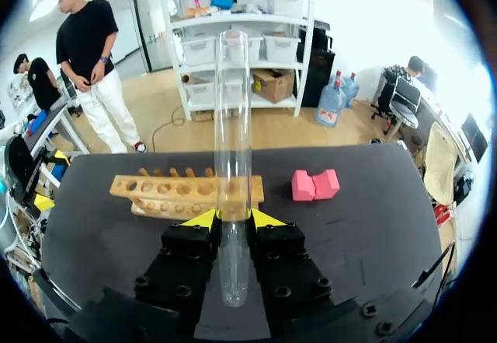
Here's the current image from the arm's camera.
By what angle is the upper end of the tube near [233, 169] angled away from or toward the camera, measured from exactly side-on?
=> 8° toward
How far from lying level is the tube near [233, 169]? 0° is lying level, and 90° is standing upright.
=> 38°
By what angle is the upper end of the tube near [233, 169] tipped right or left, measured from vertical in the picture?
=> 0°
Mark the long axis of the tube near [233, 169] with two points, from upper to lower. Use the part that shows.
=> [234, 30] and [235, 306]
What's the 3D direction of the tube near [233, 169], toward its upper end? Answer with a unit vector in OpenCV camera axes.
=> (0.00, -1.00, -0.07)
